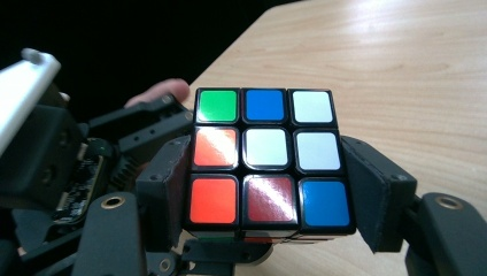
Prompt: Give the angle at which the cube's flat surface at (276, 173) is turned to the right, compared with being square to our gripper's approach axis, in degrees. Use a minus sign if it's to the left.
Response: 0

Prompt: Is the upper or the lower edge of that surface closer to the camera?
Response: lower

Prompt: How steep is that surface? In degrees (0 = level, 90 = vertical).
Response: 33 degrees

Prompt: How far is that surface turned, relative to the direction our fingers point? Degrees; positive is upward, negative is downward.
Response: 44

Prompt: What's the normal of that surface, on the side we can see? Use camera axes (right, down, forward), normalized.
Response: x=0.00, y=-0.44, z=-0.90

